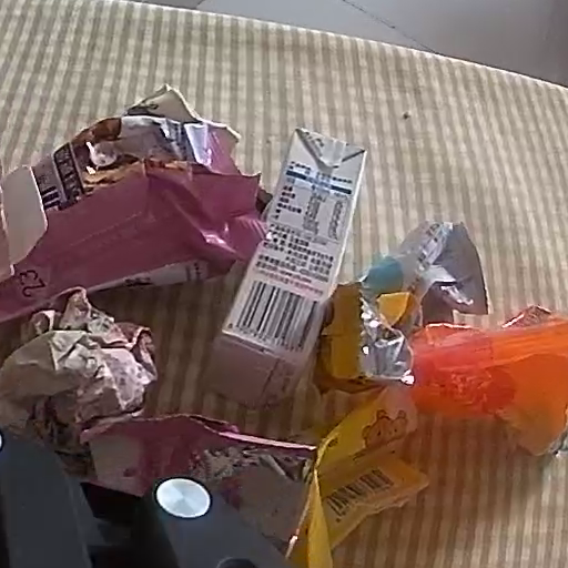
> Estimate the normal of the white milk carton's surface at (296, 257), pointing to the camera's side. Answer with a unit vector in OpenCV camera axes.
x=0.16, y=-0.52, z=-0.84
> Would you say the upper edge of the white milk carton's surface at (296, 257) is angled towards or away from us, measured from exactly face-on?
Away from us.
